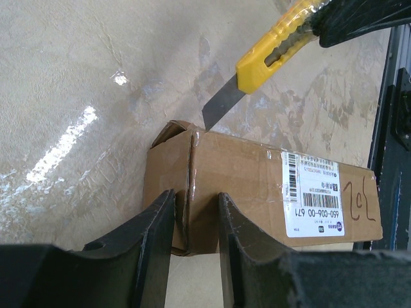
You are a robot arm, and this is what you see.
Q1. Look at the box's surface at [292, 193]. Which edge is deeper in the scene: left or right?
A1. right

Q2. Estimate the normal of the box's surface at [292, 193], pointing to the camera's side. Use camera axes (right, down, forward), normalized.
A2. [0.53, -0.18, -0.83]

